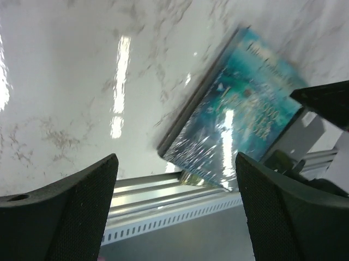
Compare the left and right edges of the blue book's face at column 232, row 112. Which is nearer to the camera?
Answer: Left
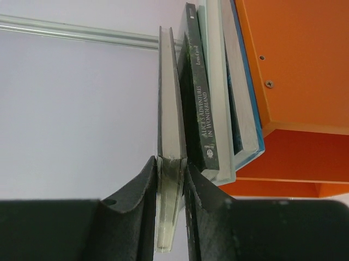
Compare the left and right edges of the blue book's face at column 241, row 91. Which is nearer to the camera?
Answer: Left
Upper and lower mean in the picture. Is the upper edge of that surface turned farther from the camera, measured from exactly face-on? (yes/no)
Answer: Yes
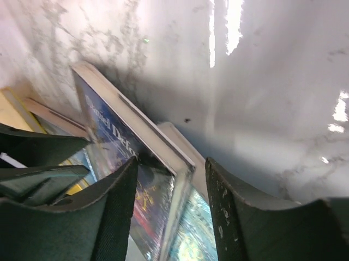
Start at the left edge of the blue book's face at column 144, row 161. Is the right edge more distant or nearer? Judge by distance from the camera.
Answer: Nearer
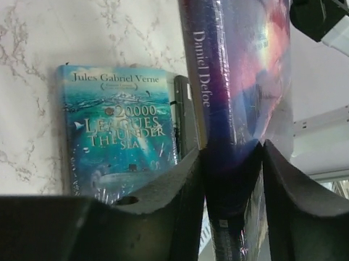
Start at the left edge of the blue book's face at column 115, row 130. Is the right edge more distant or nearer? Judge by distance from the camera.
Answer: More distant
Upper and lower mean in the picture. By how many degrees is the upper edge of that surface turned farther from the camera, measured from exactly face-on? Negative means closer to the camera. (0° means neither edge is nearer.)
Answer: 11
